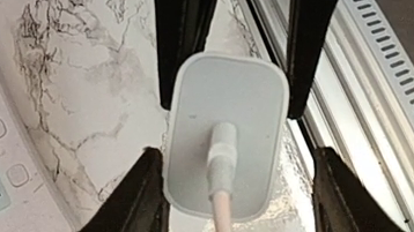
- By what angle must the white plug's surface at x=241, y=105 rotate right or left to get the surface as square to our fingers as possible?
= turn it 6° right
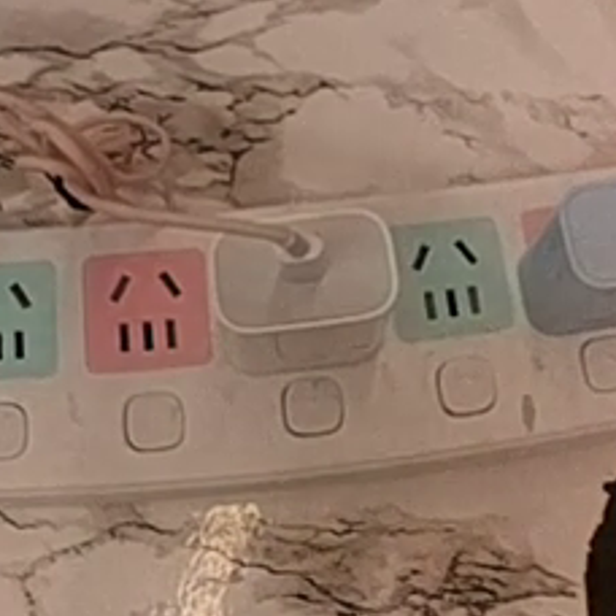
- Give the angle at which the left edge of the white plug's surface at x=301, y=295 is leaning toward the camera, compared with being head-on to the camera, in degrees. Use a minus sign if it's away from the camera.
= 1
